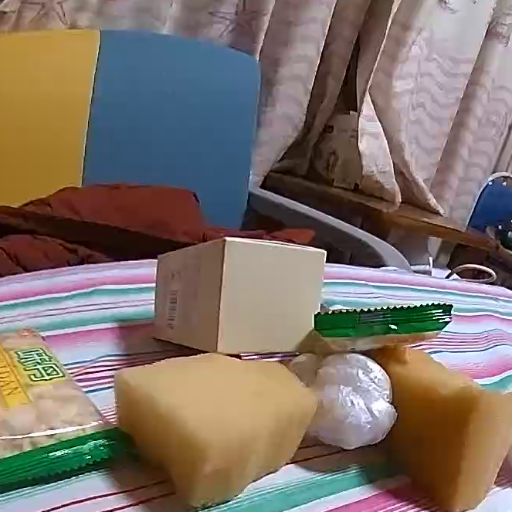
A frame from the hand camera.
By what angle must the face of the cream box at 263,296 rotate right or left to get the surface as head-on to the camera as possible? turn it left by 28°
